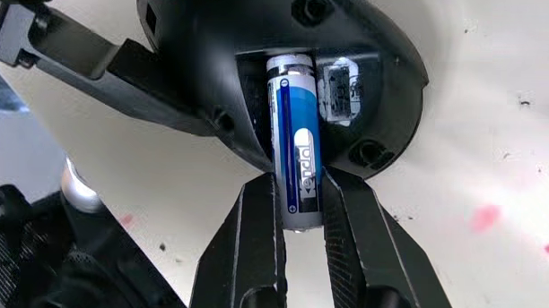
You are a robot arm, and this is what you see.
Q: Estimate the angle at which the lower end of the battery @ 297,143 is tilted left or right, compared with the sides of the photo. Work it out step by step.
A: Ends: lower 303,230; upper 290,54
Result: 4 degrees right
